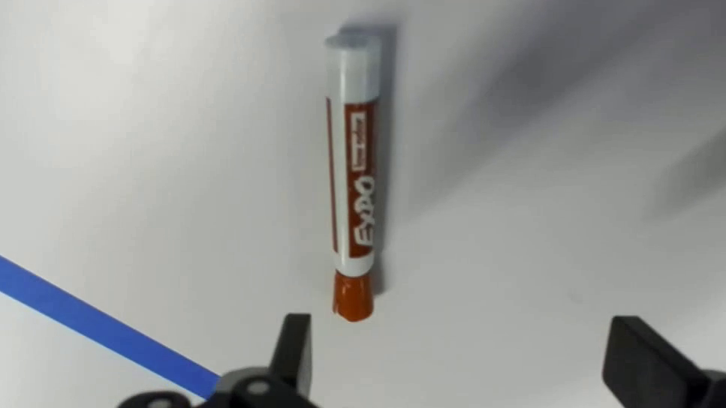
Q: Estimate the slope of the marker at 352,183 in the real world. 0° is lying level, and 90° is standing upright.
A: 1°
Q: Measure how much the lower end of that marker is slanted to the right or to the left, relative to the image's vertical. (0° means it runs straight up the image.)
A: 0°
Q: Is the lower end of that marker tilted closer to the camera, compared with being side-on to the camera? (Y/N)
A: N
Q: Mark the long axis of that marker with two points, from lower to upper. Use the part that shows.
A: 353,321 and 352,33
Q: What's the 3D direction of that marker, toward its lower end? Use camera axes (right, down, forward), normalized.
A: [-0.01, 0.86, 0.51]
